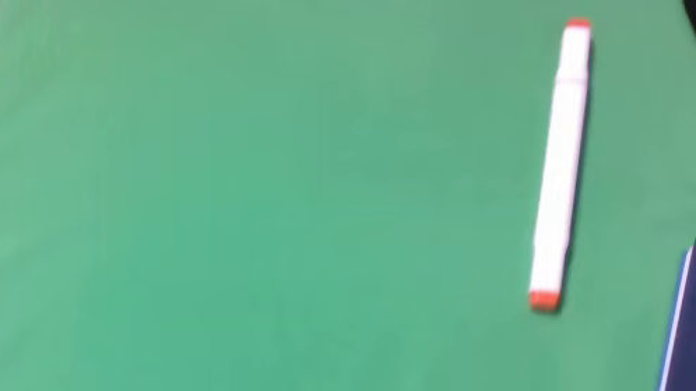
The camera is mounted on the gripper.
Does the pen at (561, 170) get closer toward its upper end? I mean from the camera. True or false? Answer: False.
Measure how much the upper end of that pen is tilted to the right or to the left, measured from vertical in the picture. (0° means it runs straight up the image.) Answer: To the right by 8 degrees.
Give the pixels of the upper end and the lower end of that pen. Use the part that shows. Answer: (582, 18) and (542, 311)
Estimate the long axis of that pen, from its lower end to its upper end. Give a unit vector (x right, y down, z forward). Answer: x=0.17, y=-0.89, z=0.41
